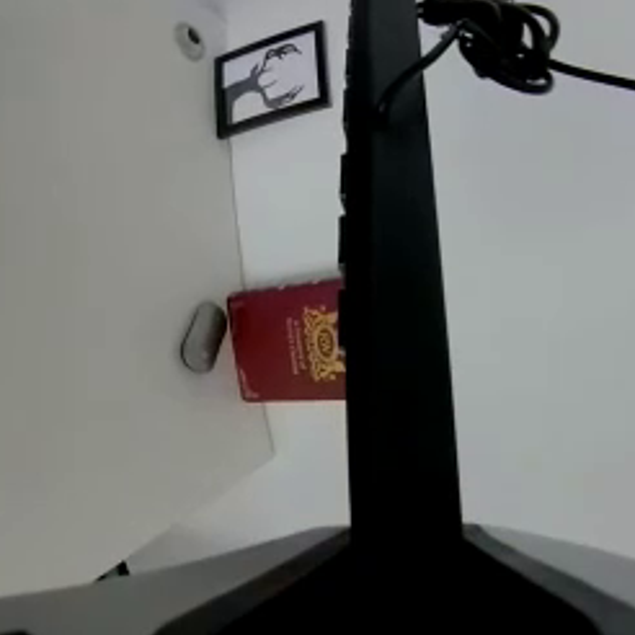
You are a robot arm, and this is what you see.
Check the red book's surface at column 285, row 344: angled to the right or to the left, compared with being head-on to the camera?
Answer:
Left.
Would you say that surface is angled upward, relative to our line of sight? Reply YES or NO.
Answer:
NO
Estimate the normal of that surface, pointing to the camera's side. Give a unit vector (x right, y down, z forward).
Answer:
(-0.49, 0.08, -0.87)
